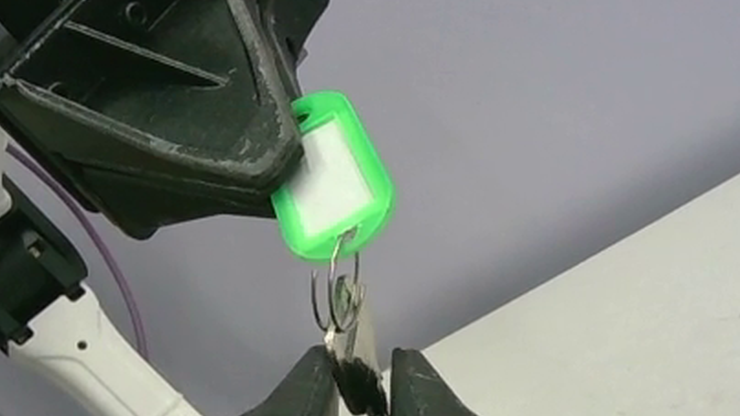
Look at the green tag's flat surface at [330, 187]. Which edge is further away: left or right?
left
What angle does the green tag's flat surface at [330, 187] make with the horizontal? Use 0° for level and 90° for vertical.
18 degrees
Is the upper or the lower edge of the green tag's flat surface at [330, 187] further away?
upper
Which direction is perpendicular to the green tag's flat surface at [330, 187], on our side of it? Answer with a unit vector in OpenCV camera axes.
[-0.40, -0.63, -0.67]
